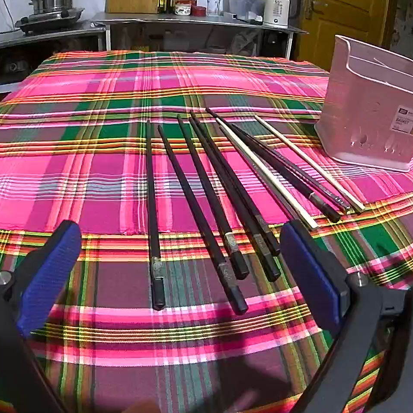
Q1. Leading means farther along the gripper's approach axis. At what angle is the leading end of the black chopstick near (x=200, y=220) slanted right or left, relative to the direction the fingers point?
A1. 16 degrees left

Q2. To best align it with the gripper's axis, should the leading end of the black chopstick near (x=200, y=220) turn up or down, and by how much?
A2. turn it 19 degrees down

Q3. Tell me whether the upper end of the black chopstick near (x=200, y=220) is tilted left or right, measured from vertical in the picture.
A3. left

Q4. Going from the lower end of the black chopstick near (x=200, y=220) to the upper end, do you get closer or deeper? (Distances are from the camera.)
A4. deeper

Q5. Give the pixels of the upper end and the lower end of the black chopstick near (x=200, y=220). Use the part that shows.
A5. (x=158, y=125) and (x=243, y=313)

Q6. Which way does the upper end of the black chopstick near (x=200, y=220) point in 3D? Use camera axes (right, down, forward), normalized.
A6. x=-0.35, y=-0.70, z=0.62

